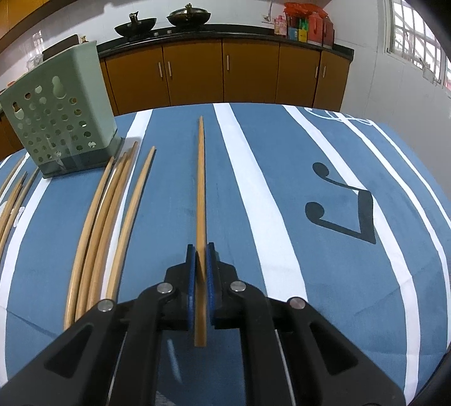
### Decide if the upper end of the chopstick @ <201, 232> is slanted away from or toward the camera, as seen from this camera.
away

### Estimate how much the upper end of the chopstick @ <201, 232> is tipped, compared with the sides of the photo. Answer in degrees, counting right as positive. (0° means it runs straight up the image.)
0

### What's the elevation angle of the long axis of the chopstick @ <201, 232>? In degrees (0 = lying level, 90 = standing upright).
1 degree

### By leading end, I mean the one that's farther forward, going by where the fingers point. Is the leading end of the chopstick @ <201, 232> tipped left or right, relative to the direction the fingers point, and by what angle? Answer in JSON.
{"direction": "none", "degrees": 0}

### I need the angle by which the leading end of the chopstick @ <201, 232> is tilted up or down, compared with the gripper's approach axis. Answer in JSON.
{"direction": "up", "degrees": 36}

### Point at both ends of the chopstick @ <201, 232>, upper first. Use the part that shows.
<200, 116> and <201, 346>

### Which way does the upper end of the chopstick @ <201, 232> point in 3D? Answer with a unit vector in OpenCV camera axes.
x=-0.08, y=-0.78, z=0.62

